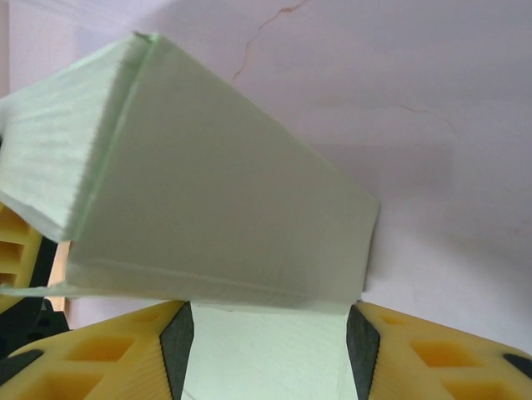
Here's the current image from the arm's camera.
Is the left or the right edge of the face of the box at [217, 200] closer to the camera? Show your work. Normal (right, down, forward): (0.70, 0.16, -0.69)
Result: Left.
